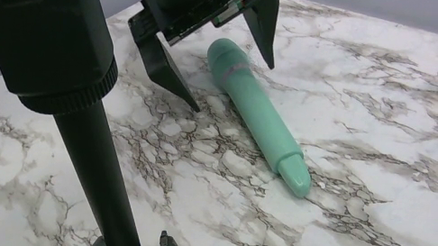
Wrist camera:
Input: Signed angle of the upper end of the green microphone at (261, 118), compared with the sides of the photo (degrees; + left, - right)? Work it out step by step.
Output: Ends: upper (216, 41); lower (306, 195)
Result: 30
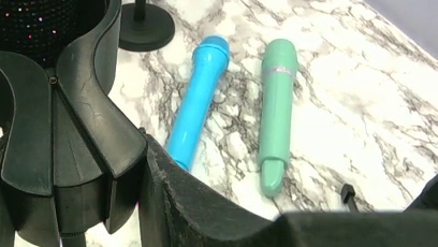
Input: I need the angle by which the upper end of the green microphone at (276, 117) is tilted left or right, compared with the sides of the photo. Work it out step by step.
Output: Ends: upper (281, 39); lower (270, 197)
Result: 4° right
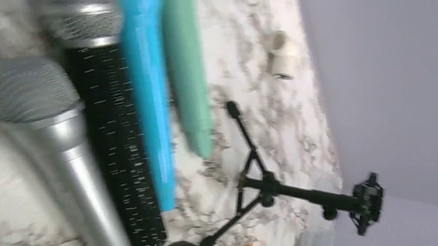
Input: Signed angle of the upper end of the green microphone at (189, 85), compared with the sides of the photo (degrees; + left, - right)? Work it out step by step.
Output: Ends: upper (176, 0); lower (201, 158)
Result: 9
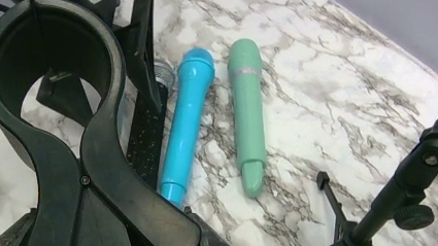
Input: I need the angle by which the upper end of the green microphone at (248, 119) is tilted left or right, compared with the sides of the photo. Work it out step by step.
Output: Ends: upper (242, 39); lower (254, 197)
Result: 5° left
